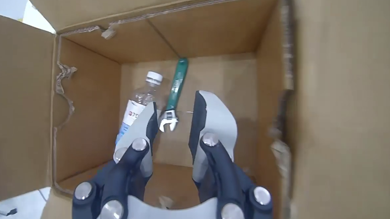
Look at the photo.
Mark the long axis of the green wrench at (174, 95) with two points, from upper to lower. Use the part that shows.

(183, 57) and (165, 132)

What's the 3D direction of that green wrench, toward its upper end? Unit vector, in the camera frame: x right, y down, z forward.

(0.24, -0.97, -0.04)

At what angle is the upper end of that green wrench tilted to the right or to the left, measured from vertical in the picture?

right by 14 degrees

